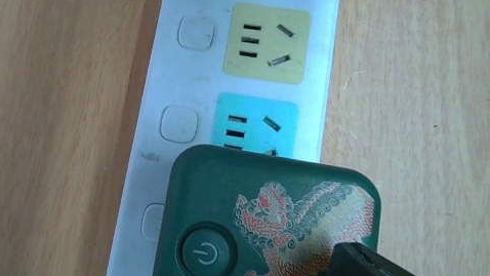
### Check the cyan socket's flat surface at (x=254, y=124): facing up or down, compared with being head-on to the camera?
Up

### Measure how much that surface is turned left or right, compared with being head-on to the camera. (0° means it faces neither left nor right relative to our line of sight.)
Right by 7°

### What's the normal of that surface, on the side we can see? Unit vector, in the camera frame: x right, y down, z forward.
(0.10, -0.15, -0.98)

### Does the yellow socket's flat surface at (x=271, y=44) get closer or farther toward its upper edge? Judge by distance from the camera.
Farther

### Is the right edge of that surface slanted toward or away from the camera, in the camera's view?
Away from the camera

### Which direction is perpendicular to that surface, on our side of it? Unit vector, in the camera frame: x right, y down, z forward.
(0.11, -0.15, -0.98)

